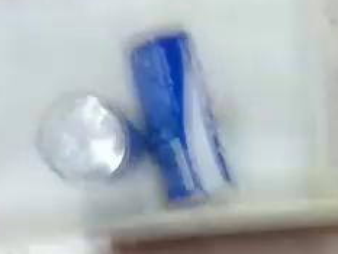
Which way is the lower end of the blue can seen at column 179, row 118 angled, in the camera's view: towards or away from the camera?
Towards.
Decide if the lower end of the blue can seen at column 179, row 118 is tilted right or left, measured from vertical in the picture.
Right.
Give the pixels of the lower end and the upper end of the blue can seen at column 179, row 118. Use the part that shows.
column 199, row 201 and column 161, row 34
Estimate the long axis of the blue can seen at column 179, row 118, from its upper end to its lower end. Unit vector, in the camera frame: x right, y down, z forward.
[0.24, 0.95, -0.17]
